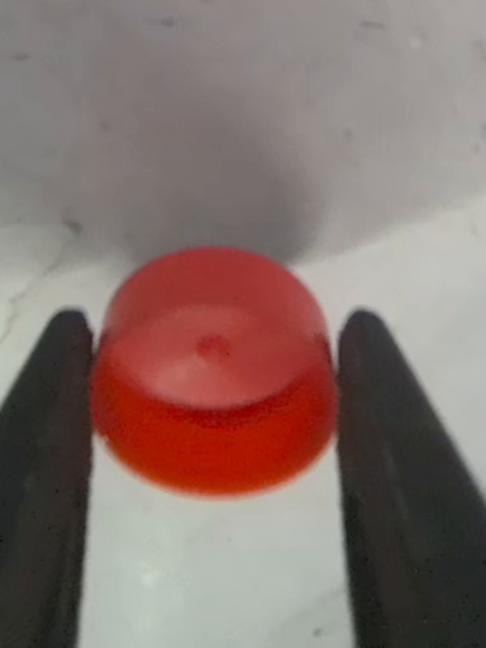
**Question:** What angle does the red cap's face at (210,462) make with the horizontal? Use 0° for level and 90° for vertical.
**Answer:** 20 deg

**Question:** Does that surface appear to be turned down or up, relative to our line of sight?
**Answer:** Down

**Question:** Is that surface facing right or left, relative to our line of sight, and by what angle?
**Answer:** Left by 3 deg

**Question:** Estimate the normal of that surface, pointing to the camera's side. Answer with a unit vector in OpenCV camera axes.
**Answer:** x=-0.01, y=0.54, z=-0.84

